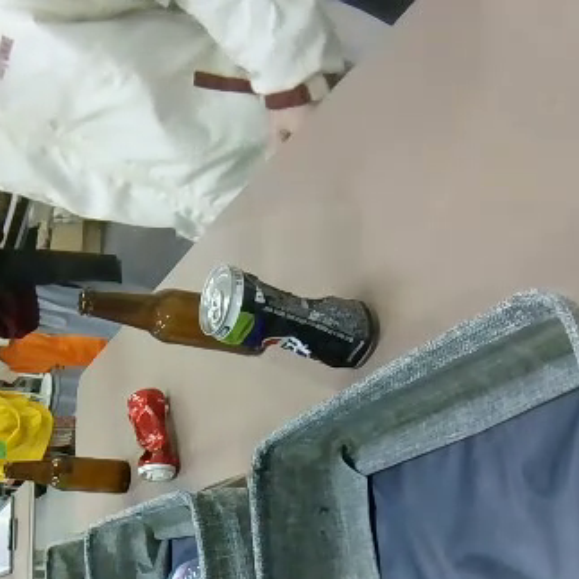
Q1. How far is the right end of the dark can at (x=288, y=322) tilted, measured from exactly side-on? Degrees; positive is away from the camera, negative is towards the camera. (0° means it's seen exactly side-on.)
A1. 27

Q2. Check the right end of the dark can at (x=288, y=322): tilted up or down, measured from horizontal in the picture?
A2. down

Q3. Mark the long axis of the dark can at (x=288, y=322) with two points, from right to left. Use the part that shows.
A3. (x=376, y=345) and (x=200, y=301)

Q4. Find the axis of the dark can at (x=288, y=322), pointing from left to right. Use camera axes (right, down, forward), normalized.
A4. x=0.87, y=0.23, z=0.44

